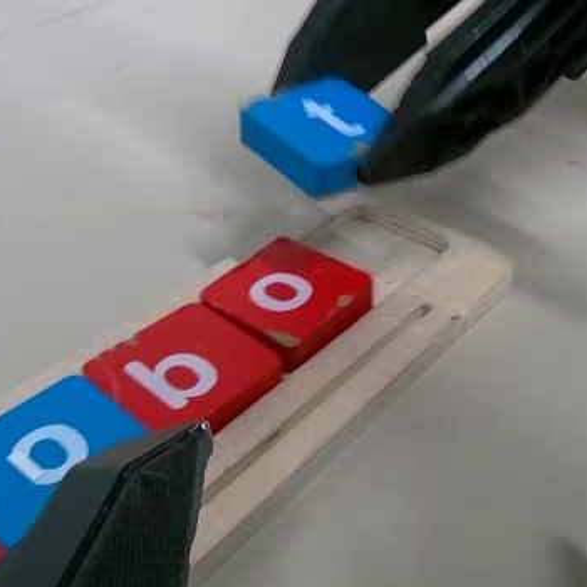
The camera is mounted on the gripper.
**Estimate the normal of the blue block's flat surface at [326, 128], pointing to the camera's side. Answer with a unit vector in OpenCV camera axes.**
[-0.05, -0.69, -0.73]

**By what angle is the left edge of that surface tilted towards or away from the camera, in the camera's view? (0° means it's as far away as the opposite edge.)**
0°

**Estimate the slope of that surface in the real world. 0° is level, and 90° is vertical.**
8°

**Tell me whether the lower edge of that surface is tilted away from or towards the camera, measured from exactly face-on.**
towards the camera

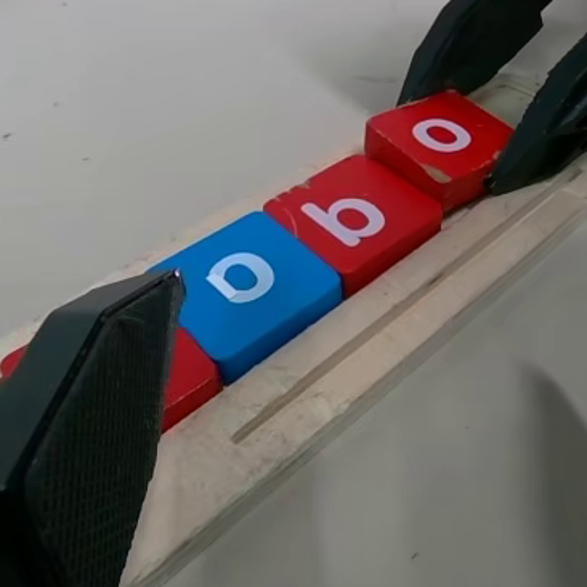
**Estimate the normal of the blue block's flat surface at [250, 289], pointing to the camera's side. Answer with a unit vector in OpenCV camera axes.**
[-0.09, -0.65, -0.75]

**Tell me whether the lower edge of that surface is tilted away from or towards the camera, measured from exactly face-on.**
towards the camera

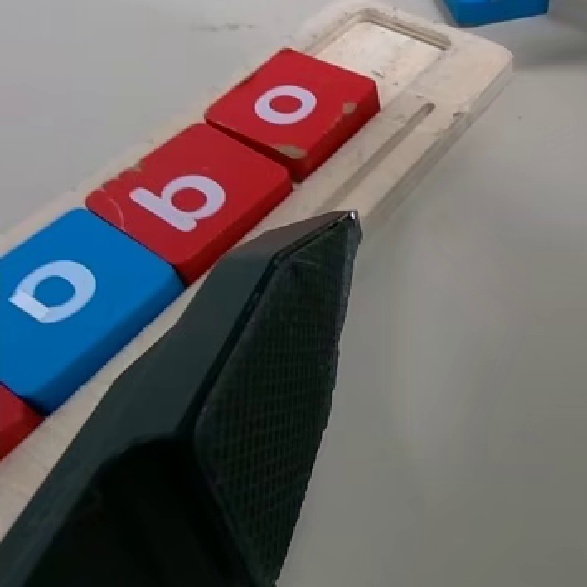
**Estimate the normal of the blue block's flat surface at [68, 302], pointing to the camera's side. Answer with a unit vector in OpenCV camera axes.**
[-0.18, -0.55, -0.82]

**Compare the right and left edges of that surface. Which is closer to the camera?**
the right edge

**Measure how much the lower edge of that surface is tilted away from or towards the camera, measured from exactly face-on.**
37° towards the camera

